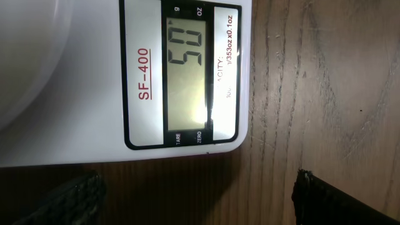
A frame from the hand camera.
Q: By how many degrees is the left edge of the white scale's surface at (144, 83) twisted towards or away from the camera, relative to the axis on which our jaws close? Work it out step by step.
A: Normal (right, down, forward): [0.27, 0.12, -0.96]
Line between the fingertips: [1.00, 0.01, 0.00]
Result: towards by 16°
